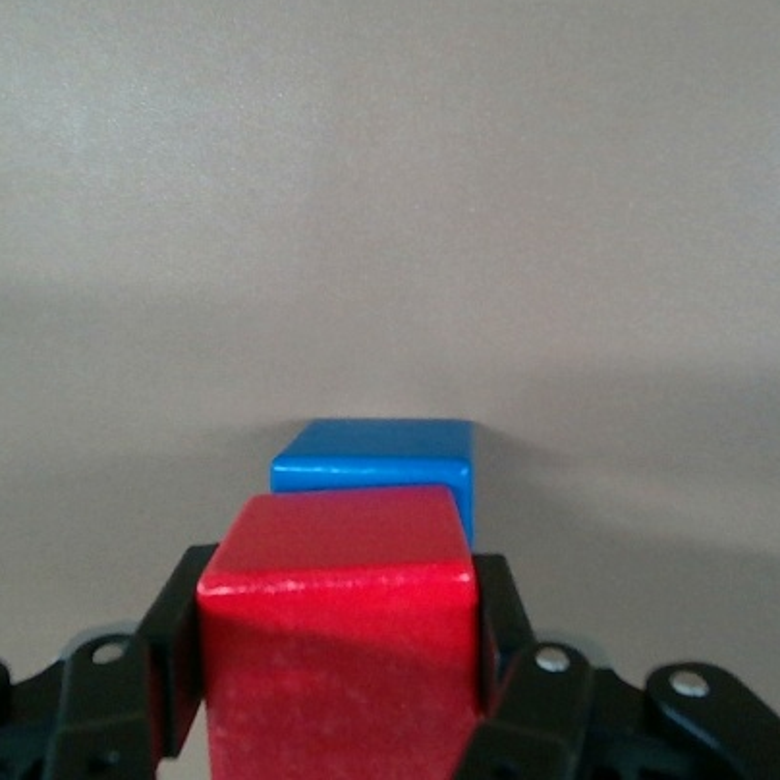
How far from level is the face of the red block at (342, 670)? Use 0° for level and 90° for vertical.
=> 9 degrees.
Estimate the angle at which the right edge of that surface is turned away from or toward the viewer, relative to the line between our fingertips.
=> Away by 2 degrees.
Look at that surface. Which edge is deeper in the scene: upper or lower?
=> Lower.
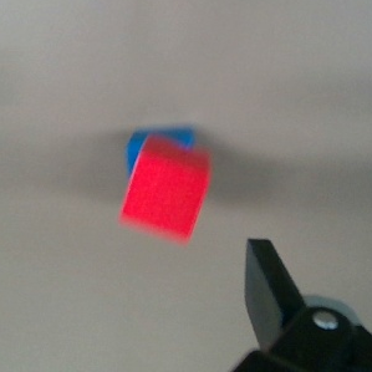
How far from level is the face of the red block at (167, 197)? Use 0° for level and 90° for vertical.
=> 2 degrees.
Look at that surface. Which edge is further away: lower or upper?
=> Lower.
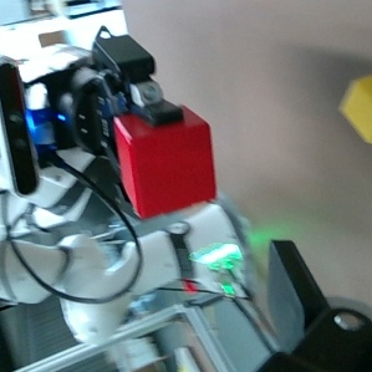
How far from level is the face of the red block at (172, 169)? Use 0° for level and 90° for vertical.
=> 85 degrees.
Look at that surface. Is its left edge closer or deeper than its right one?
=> Closer.
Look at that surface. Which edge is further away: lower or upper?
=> Lower.
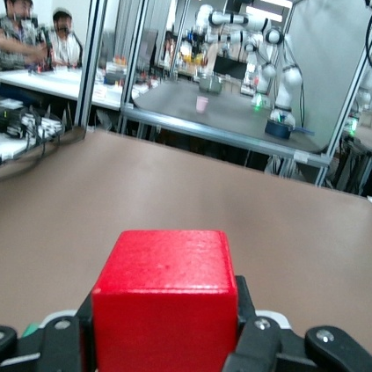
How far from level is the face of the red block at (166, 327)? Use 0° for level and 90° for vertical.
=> 82 degrees.
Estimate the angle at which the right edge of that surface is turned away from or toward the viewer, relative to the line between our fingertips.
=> 0 degrees.
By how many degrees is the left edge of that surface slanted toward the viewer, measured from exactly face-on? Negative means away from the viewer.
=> -4
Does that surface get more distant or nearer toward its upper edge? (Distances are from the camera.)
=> Nearer.
